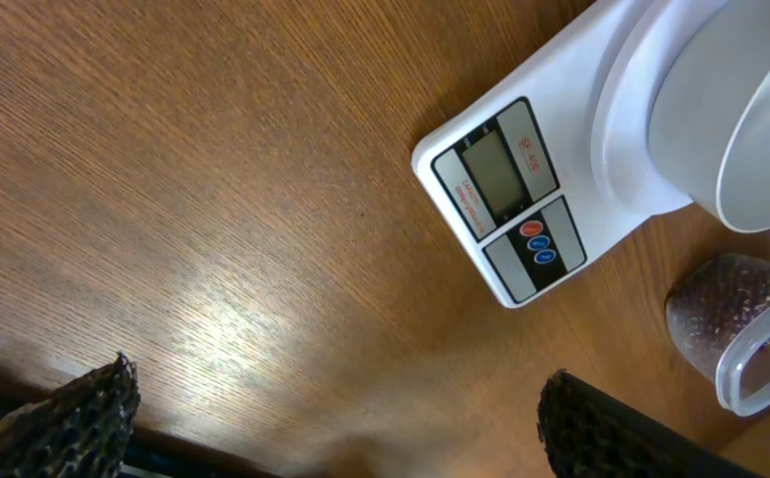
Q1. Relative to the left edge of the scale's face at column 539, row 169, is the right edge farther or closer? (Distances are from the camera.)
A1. farther

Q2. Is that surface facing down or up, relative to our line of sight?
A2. down

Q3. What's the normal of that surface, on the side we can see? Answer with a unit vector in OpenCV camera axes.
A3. x=0.33, y=0.55, z=-0.77

